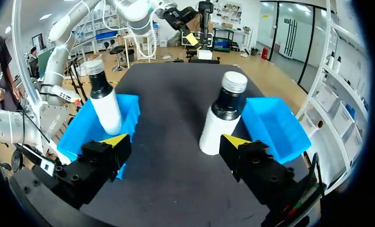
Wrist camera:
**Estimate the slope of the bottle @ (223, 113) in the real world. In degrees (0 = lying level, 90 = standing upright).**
81°

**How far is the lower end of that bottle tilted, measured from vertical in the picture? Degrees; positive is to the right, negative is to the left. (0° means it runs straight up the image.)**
-25

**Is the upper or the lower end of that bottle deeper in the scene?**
the lower end

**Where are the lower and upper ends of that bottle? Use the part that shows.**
(203, 152) and (239, 73)

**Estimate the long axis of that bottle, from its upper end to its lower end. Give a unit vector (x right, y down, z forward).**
(-0.18, 0.75, 0.64)

